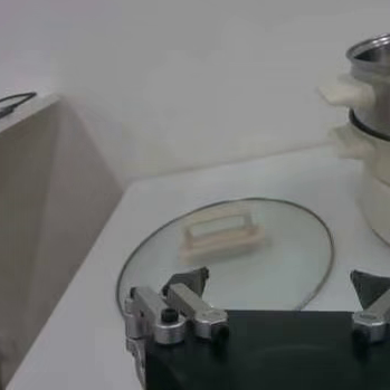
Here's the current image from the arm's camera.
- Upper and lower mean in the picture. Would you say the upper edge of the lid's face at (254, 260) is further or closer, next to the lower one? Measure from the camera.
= Further
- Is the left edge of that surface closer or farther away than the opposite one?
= Farther away
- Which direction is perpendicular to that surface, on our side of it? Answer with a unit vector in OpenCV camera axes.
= [-0.25, -0.85, -0.46]
